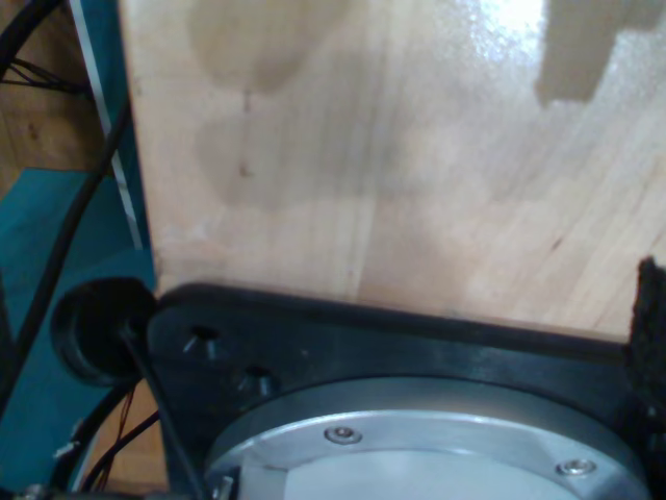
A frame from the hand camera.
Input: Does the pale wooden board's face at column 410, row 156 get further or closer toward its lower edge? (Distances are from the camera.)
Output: Further.
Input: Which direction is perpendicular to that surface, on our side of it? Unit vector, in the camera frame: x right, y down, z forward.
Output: (-0.09, 0.68, -0.73)
